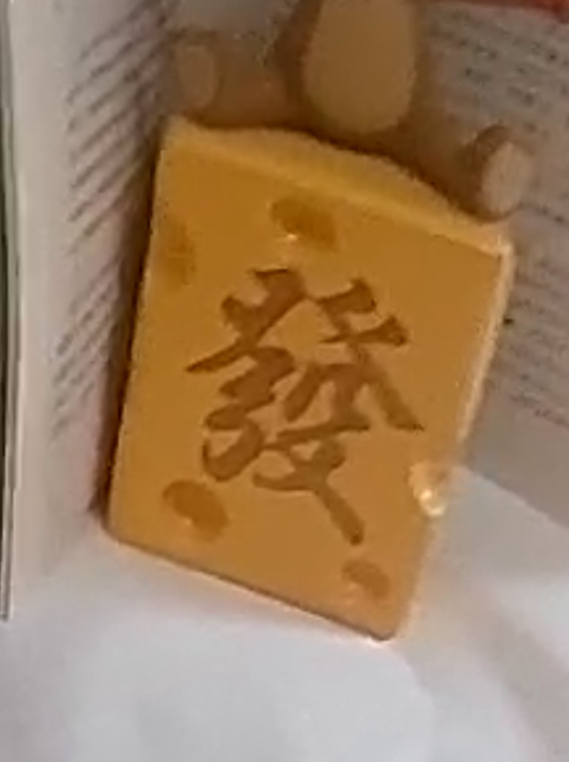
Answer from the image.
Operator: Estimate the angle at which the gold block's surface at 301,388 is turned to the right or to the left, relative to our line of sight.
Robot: left by 6 deg
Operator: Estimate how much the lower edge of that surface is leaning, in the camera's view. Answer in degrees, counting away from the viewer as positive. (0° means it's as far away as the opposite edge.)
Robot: 23
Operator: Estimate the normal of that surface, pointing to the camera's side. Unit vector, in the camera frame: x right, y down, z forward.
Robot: x=-0.11, y=0.39, z=-0.91
